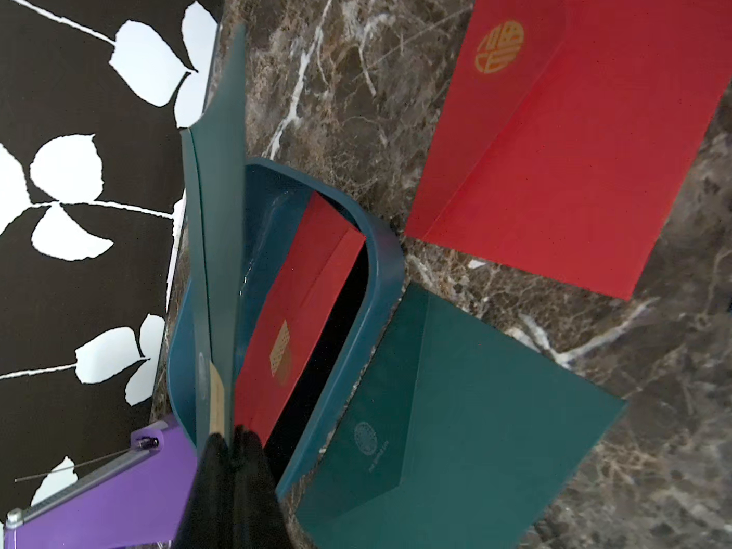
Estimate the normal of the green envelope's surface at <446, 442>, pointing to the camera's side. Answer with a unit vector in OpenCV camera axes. [-0.47, 0.02, -0.88]
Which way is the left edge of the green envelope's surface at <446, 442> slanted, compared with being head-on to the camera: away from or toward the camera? Away
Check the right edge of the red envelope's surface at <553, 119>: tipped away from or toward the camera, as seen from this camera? Toward
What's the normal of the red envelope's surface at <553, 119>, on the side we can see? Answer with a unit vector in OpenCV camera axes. [-0.47, 0.02, -0.88]
